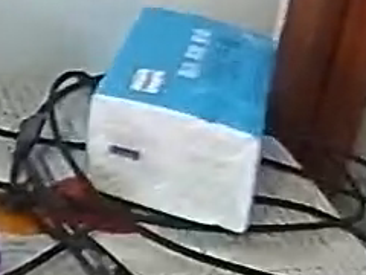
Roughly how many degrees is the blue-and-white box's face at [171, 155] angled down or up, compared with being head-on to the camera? 24° down
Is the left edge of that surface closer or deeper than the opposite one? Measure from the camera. deeper
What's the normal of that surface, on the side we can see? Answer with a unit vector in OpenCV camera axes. x=-0.14, y=0.39, z=-0.91
